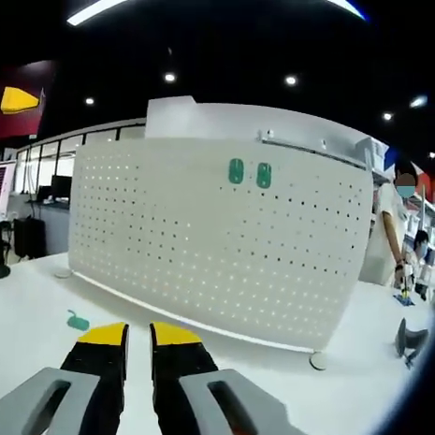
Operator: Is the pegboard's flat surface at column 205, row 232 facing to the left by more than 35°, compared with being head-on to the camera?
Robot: nope
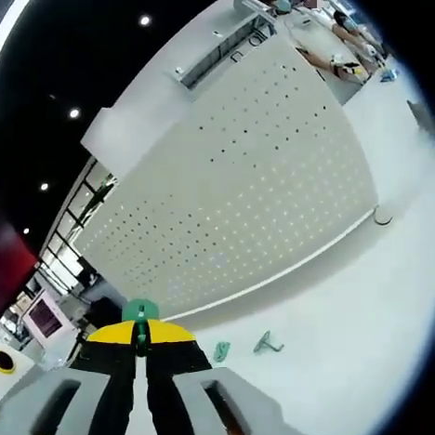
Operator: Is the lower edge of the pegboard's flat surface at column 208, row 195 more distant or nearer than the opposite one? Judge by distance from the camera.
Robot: more distant
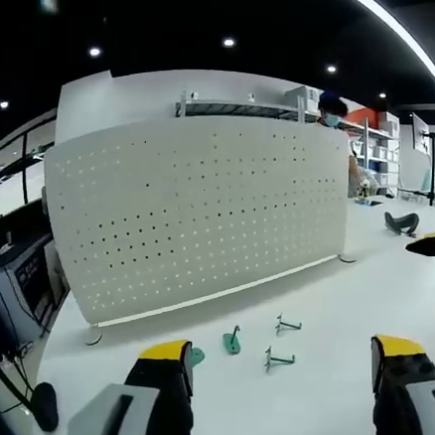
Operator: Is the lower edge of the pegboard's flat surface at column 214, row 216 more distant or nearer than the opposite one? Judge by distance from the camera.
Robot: more distant
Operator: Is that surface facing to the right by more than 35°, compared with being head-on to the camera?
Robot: nope
